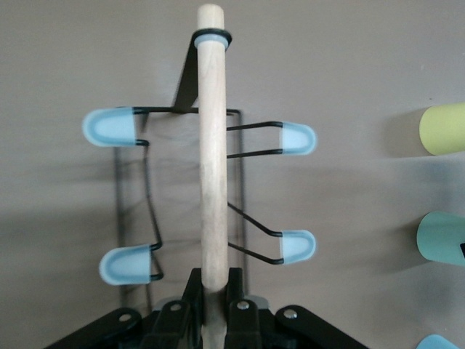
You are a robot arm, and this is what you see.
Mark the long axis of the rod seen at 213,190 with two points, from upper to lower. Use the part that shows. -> 212,40 and 215,348
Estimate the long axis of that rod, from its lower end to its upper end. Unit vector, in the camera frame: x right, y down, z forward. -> x=0.00, y=-1.00, z=-0.05
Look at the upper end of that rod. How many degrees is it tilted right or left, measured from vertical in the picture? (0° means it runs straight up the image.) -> 1 degree left
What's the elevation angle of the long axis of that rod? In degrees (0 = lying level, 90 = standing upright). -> 2 degrees
